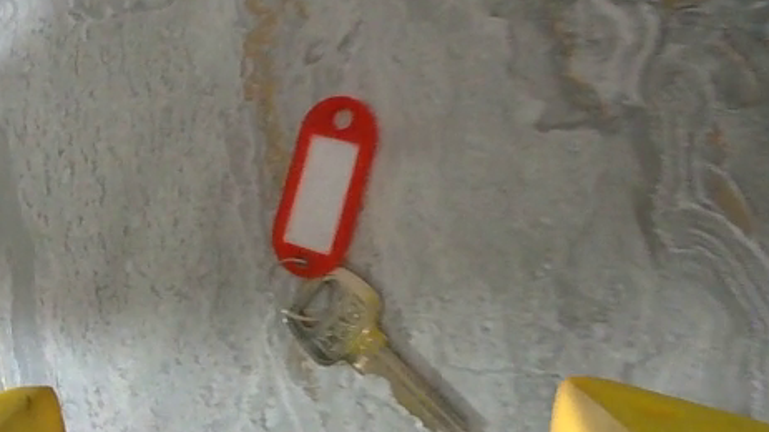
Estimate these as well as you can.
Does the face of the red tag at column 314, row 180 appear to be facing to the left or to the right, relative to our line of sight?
left
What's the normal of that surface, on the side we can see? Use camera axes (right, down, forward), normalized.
x=-0.25, y=-0.06, z=-0.97
